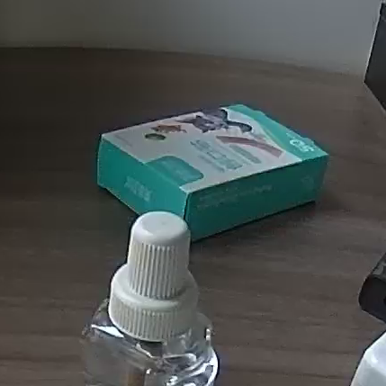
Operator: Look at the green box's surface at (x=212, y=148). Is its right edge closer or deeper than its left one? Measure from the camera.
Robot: Deeper
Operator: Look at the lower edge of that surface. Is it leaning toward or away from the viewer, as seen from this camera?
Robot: Toward
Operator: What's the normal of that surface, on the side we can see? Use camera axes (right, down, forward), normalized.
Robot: [0.13, -0.85, -0.51]
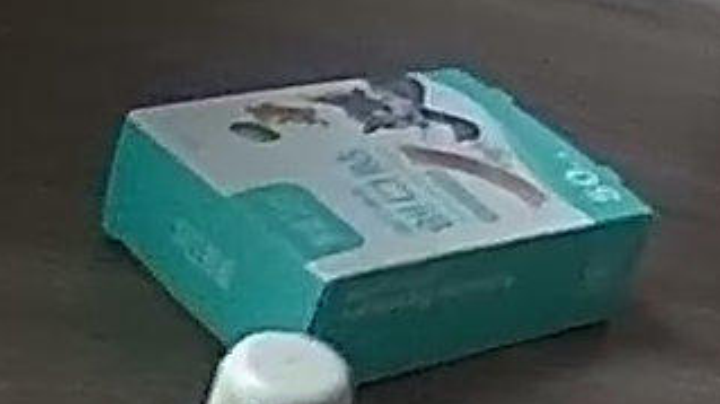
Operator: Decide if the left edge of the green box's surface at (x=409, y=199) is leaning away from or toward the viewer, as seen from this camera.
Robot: Toward
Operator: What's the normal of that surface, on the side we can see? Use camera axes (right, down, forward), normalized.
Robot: [0.24, -0.84, -0.48]
